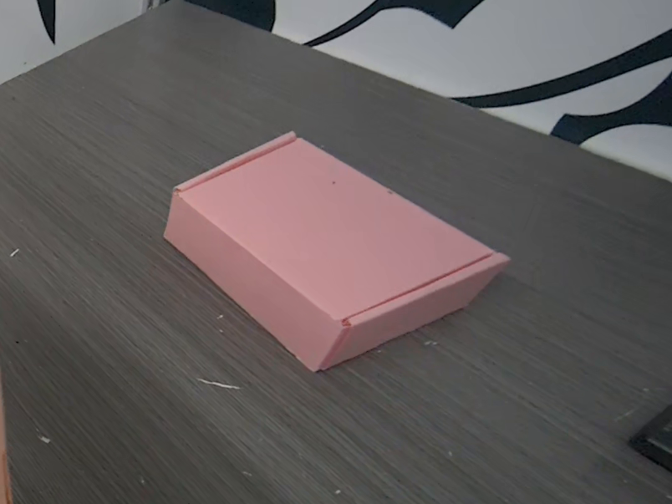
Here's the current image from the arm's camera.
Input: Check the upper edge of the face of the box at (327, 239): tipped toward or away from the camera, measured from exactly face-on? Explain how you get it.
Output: Normal (right, down, forward): [0.25, -0.72, -0.64]
Result: away
